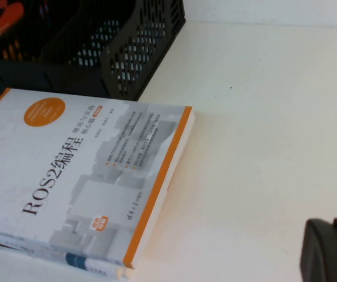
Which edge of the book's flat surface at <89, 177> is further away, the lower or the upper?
the upper edge

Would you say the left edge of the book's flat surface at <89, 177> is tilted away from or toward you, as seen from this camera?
away from me

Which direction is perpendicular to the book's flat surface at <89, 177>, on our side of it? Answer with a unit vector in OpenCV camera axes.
[-0.19, -0.65, -0.73]

